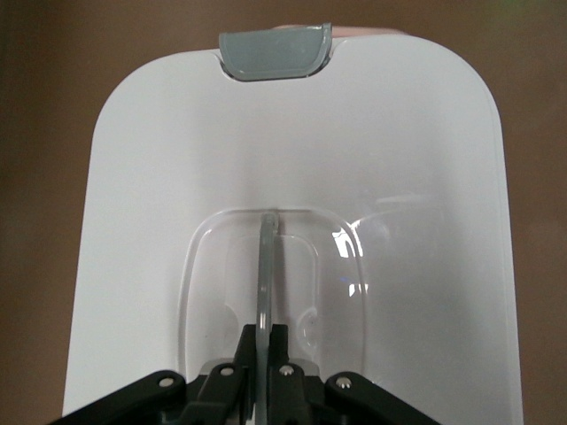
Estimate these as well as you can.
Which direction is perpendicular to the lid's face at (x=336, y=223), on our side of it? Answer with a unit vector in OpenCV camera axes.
[-0.15, -0.14, -0.98]
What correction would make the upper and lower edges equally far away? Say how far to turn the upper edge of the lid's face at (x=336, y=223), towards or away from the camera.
turn it towards the camera by 6 degrees
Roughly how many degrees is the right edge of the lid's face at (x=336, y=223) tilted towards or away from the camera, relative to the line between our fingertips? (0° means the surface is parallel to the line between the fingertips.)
towards the camera by 8 degrees
